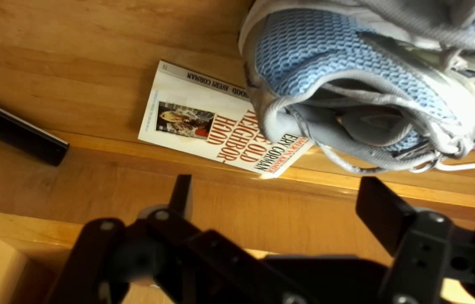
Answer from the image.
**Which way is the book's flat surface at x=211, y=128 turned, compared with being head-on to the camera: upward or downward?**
down

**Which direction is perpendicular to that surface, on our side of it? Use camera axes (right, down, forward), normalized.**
(-0.06, 0.81, -0.59)

